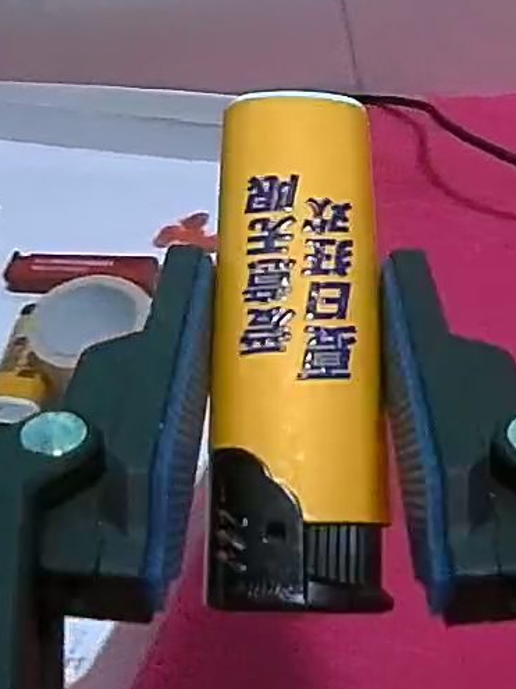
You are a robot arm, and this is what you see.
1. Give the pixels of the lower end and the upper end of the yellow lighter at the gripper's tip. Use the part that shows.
x=299, y=613 and x=298, y=92
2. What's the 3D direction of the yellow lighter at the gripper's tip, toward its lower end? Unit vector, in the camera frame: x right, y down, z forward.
(-0.02, 0.95, -0.31)
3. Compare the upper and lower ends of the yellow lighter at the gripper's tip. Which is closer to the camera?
lower
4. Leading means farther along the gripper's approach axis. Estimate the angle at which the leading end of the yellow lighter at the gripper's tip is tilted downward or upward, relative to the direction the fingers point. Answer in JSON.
{"direction": "up", "degrees": 37}
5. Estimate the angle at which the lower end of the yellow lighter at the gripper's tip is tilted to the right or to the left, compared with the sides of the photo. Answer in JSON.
{"direction": "none", "degrees": 0}
